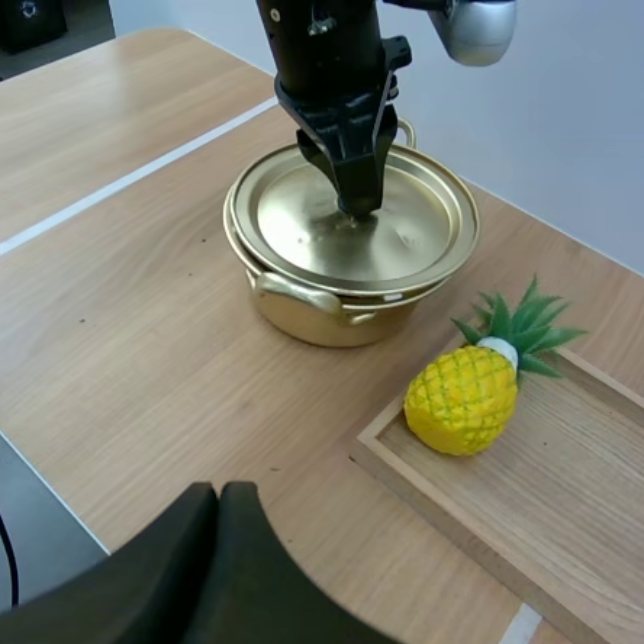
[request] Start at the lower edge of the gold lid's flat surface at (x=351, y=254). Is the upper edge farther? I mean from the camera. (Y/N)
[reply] Y
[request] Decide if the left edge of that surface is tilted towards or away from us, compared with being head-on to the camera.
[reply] Towards.
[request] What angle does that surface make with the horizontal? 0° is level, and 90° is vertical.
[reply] 1 degree.
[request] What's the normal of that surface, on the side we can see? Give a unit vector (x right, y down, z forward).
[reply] (0.12, -0.65, -0.75)
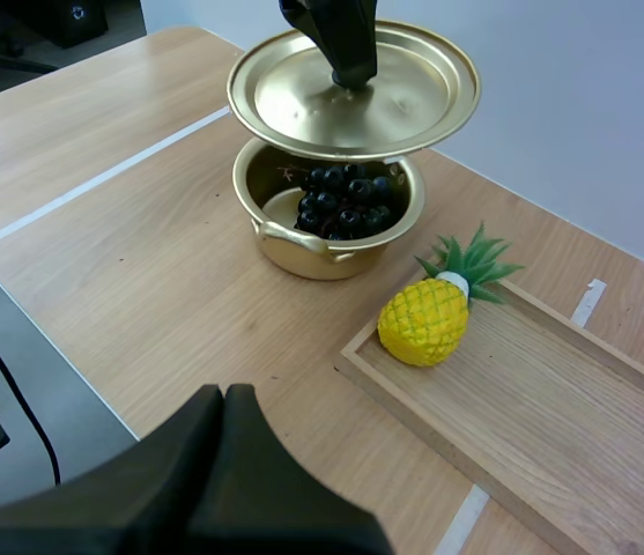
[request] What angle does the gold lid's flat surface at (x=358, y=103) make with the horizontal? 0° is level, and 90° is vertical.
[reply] 9 degrees.
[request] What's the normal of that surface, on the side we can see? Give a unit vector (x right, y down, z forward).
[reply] (0.03, -0.50, -0.87)
